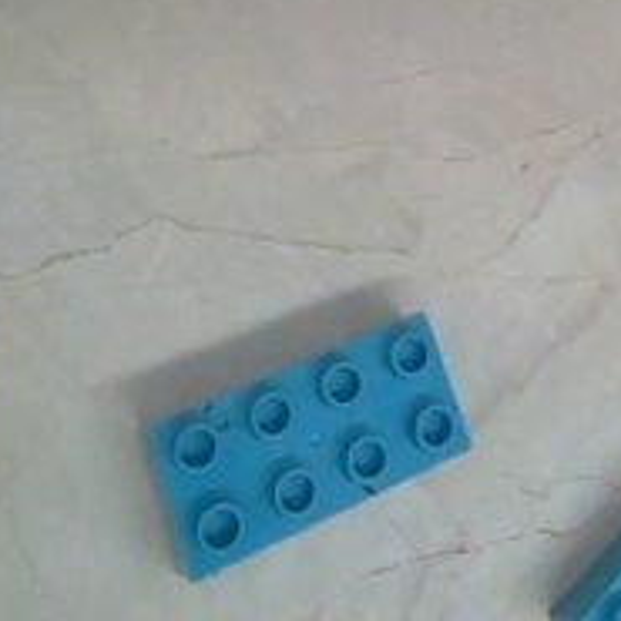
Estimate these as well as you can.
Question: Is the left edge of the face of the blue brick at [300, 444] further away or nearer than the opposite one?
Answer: nearer

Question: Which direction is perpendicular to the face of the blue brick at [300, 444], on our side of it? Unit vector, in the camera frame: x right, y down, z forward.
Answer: (0.20, -0.10, -0.98)

